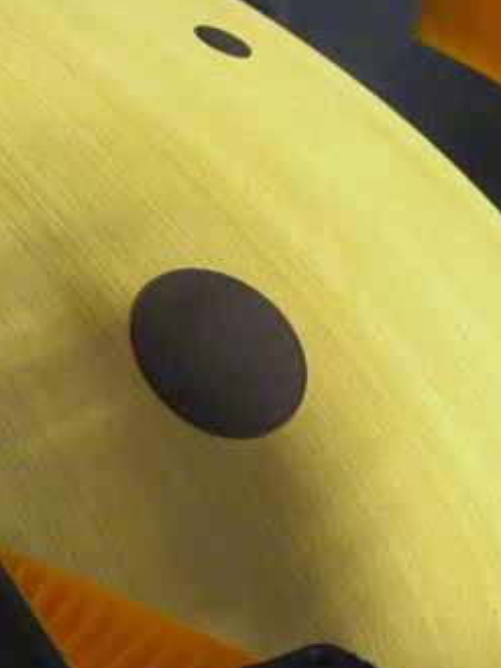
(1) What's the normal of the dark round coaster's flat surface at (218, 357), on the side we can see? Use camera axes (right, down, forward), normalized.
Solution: [0.53, -0.53, -0.67]
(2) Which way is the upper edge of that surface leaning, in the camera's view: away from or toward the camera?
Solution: Away from the camera
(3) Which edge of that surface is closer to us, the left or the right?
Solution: The left edge
